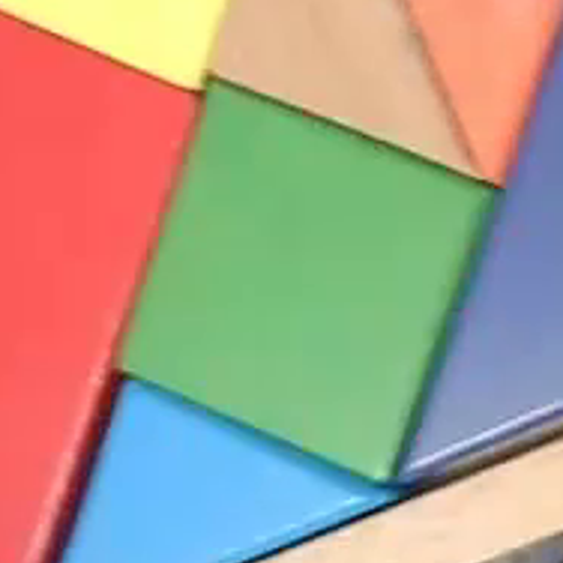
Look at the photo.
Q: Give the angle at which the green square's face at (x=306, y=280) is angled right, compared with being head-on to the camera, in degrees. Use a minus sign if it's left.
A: -30
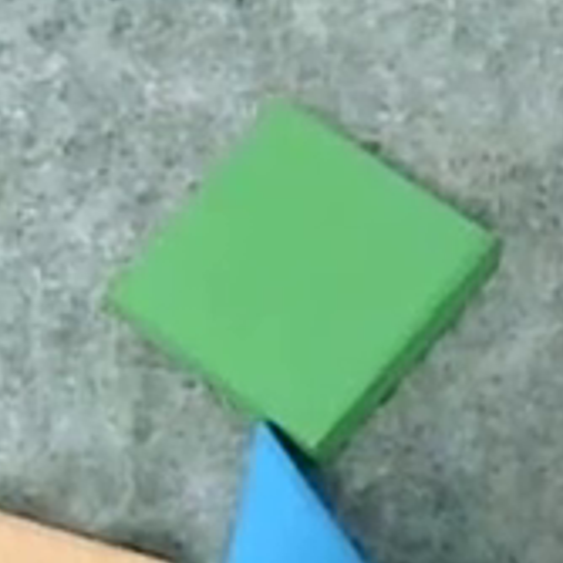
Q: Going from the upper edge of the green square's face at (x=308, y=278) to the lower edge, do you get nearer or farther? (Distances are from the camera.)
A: nearer
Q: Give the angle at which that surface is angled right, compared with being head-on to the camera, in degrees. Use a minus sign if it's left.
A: -11
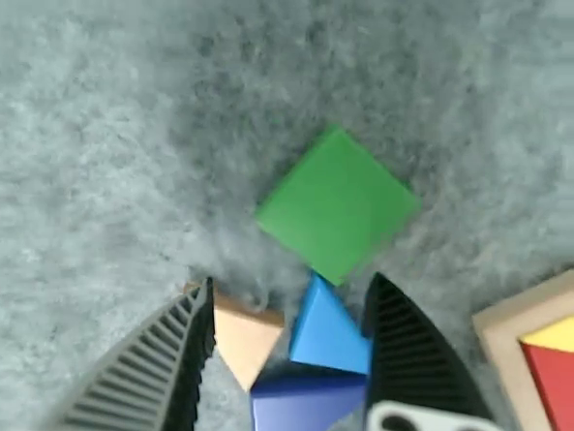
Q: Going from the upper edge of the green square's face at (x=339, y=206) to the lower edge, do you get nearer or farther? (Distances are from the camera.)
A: farther
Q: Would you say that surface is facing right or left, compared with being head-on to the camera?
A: right
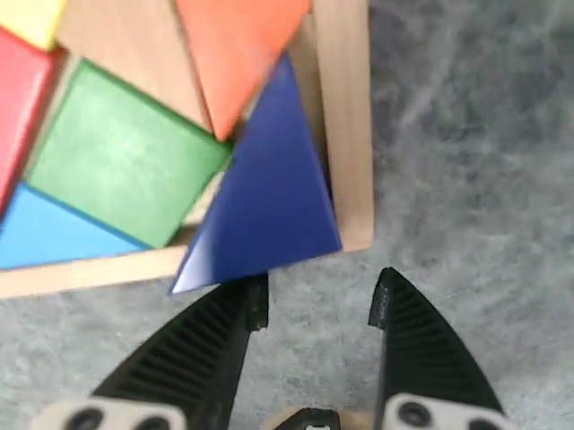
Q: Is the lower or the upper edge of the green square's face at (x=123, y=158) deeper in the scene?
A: lower
